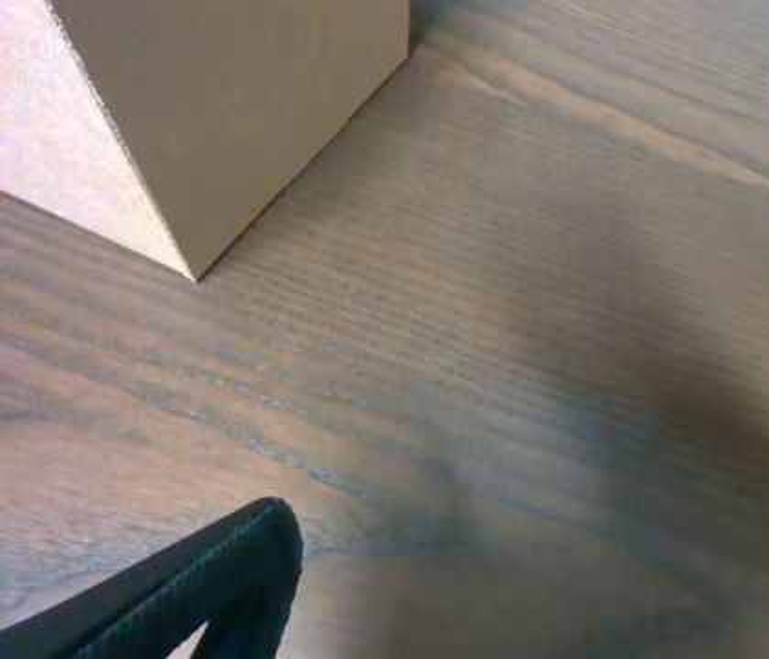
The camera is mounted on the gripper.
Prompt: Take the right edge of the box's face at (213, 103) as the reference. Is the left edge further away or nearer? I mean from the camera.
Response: Nearer.

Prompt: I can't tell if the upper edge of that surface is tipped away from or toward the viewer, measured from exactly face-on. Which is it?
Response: Toward.

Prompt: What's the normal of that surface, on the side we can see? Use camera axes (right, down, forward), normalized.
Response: (0.87, 0.43, -0.23)

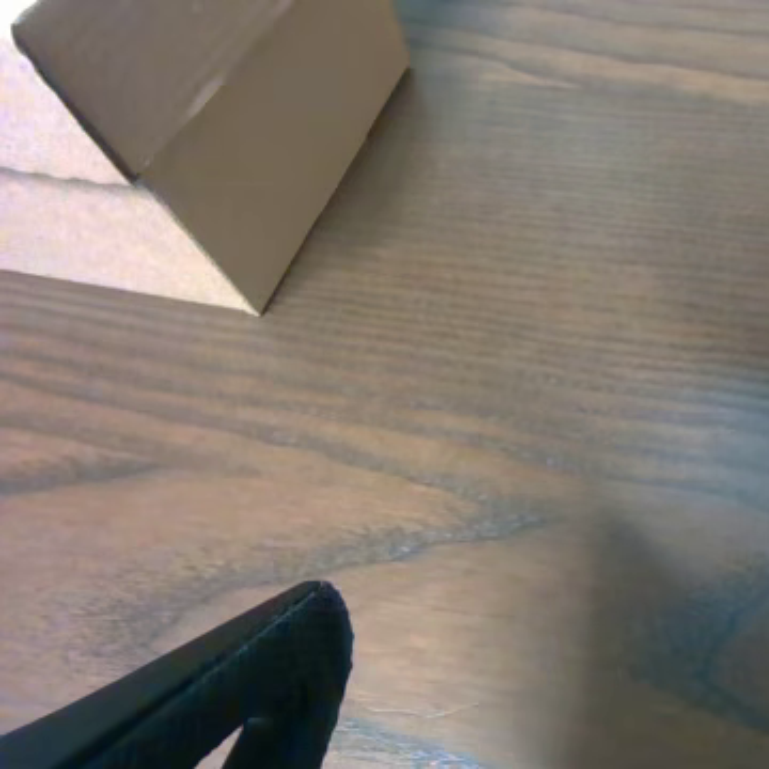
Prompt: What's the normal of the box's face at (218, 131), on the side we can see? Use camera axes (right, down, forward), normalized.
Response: (0.87, 0.16, -0.46)

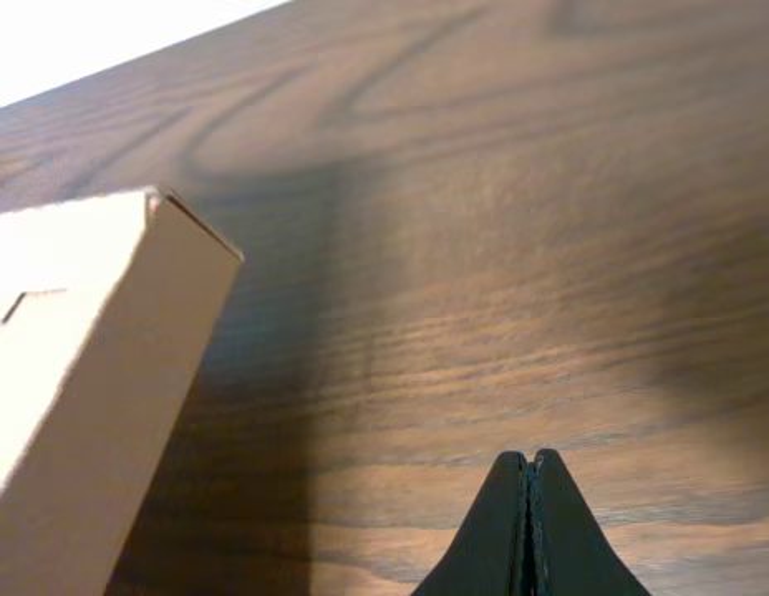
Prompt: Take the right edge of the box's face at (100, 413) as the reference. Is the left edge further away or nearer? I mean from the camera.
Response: Nearer.

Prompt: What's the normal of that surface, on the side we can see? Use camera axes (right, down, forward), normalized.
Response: (0.86, -0.03, -0.51)

